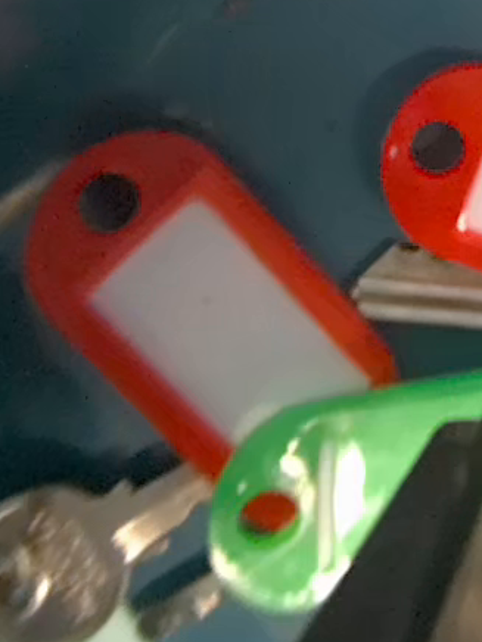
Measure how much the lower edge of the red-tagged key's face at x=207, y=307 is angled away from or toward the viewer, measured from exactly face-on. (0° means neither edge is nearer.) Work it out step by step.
Normal (right, down, forward): (-0.21, 0.43, -0.87)
Result: away from the viewer by 26 deg
